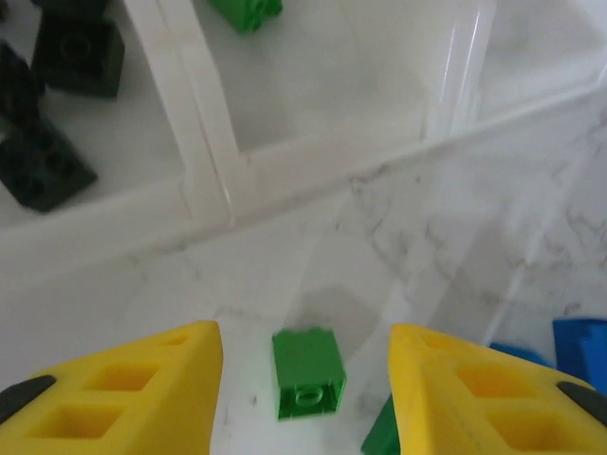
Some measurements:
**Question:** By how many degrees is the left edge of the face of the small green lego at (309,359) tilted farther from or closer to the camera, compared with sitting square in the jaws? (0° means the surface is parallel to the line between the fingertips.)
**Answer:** Closer by 5°.

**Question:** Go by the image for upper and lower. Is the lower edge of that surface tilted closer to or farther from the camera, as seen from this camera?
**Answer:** Closer.

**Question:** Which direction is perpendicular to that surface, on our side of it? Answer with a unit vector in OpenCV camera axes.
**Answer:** x=0.08, y=-0.83, z=-0.55

